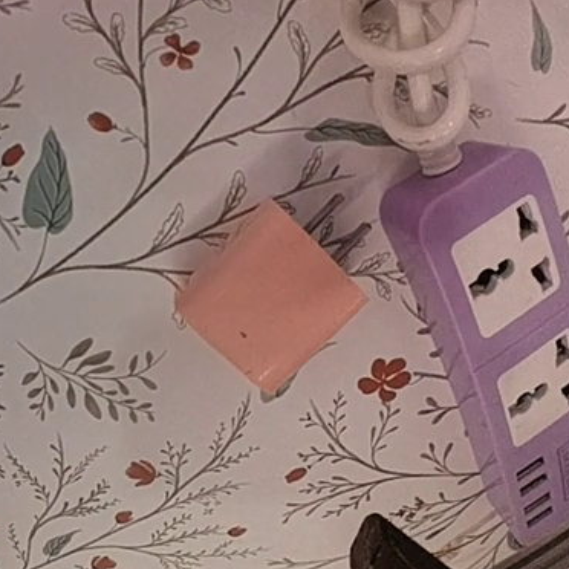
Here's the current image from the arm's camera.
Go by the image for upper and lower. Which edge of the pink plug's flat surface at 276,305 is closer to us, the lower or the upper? Upper.
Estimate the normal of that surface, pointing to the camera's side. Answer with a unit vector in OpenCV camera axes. (0.14, 0.25, -0.96)
